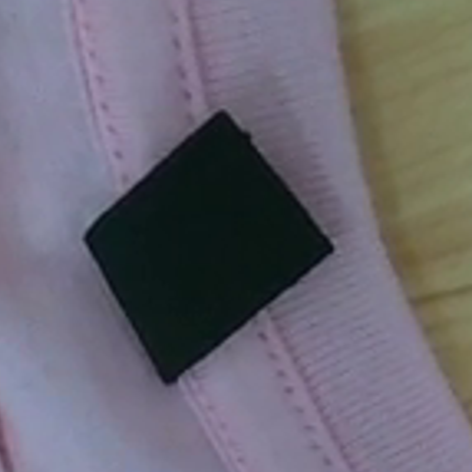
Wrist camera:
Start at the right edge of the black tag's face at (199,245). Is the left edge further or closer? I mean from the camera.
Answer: Further.
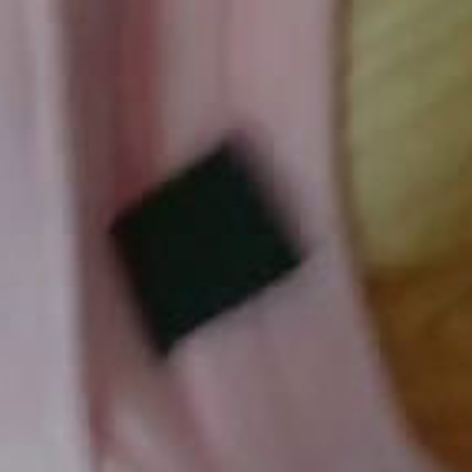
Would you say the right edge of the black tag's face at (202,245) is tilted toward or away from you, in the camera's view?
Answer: Toward.
